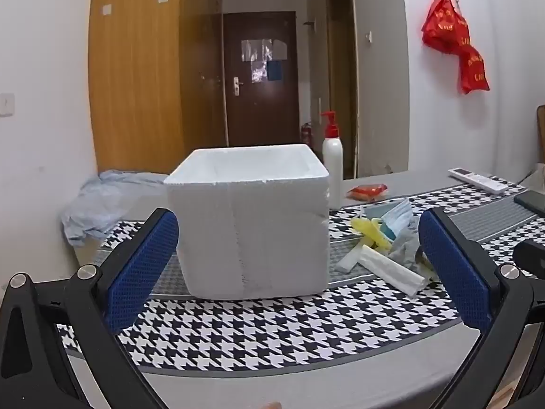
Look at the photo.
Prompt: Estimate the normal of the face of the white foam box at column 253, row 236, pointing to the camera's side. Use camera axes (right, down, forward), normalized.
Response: [0.05, 0.39, -0.92]

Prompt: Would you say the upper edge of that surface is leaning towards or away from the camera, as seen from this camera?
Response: Towards.

